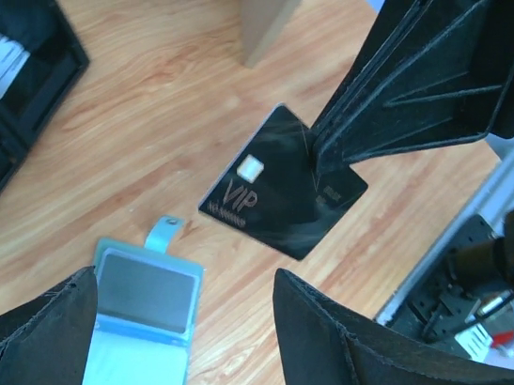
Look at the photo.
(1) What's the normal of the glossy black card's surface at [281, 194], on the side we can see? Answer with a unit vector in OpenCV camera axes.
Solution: x=0.49, y=0.41, z=-0.77
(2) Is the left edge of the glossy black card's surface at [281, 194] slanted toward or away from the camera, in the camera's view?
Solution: Toward
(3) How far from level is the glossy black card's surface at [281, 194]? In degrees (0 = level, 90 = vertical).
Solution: 48 deg
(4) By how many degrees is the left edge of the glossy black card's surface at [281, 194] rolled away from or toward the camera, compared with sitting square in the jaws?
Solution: Toward by 21 deg
